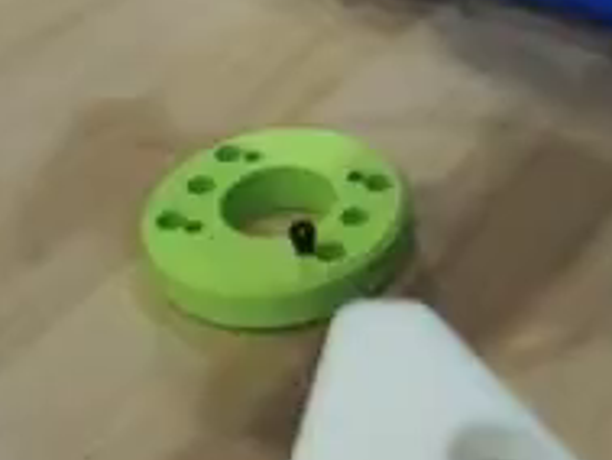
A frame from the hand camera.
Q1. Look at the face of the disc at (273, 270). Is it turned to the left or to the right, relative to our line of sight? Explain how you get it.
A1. Normal (right, down, forward): (-0.13, -0.74, -0.65)
Result: left

